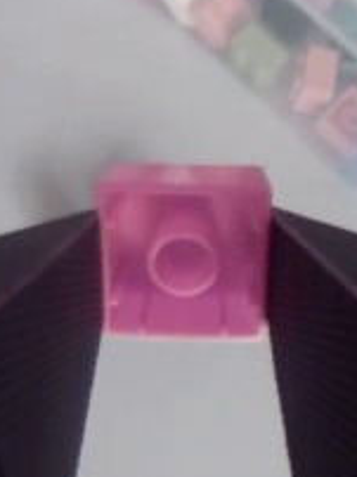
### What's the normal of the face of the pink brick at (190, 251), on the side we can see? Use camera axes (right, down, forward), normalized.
(-0.08, 0.29, -0.95)

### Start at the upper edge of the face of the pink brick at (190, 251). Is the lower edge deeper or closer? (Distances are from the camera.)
deeper

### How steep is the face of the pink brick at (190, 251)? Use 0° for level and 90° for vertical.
27 deg

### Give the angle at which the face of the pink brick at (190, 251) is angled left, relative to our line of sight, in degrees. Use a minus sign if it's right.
3

